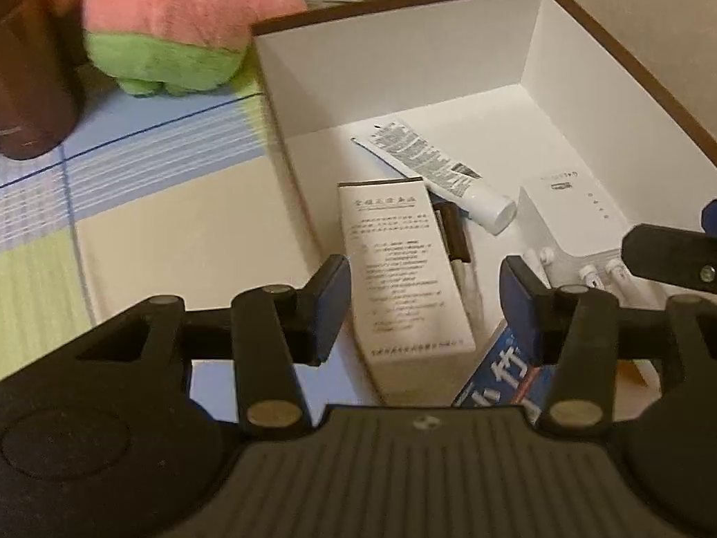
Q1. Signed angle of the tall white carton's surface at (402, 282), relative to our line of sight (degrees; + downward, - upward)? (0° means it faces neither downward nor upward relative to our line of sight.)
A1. -40

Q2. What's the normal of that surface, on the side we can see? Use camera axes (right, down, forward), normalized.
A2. (-0.03, -0.67, -0.74)

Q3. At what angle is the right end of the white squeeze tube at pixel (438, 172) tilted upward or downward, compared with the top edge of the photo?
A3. 37 degrees downward

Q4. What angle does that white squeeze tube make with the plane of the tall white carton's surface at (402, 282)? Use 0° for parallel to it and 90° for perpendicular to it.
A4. 1 degree

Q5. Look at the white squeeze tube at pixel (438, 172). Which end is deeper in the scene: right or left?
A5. the left end

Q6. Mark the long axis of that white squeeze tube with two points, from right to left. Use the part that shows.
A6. (509, 225) and (367, 118)

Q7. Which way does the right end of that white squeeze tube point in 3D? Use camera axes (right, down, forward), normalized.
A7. (0.58, 0.61, -0.54)

